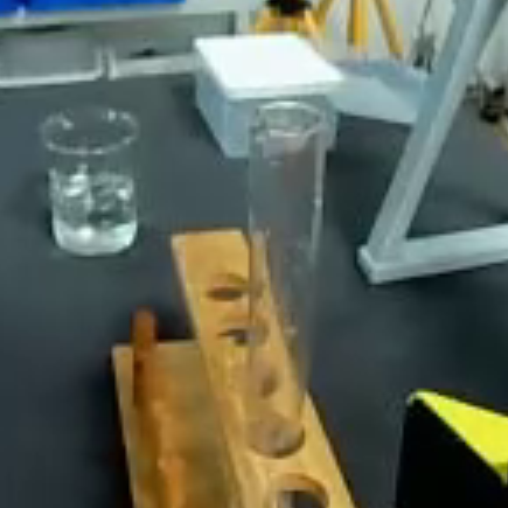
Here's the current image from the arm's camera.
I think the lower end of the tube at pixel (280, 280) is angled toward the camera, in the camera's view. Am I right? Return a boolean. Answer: False
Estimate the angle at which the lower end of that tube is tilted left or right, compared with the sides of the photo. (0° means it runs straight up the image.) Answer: Left by 4 deg.
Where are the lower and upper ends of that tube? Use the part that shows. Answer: (266, 456) and (289, 102)
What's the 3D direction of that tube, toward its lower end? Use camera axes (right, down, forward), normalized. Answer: [-0.02, 0.80, 0.60]
